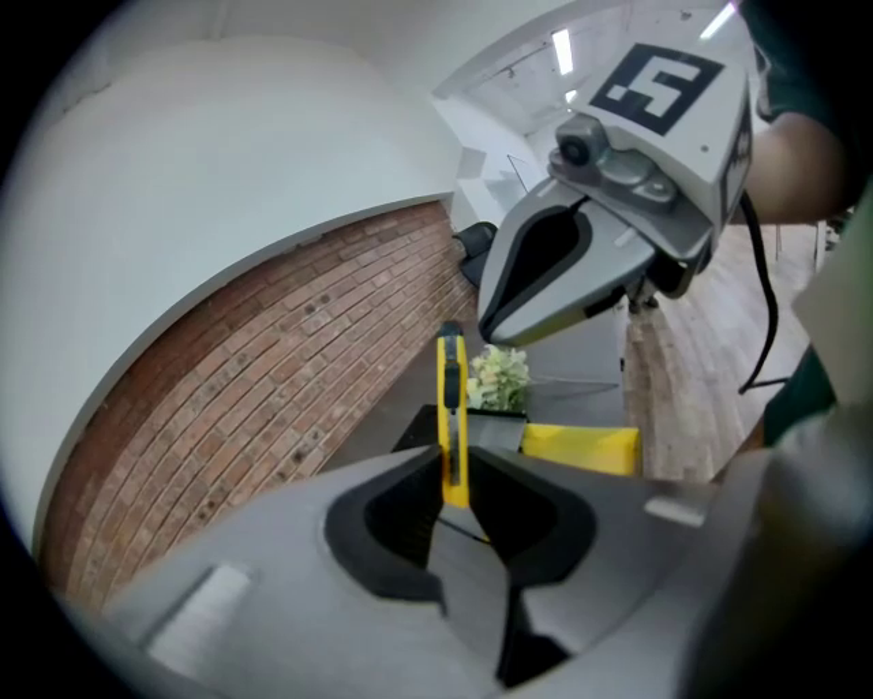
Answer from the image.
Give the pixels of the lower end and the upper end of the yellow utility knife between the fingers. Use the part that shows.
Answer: (456, 507) and (448, 321)
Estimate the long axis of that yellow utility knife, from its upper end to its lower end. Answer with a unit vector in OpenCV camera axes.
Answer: [0.04, 0.99, -0.12]
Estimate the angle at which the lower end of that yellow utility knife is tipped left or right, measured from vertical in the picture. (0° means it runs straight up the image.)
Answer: 2° right.
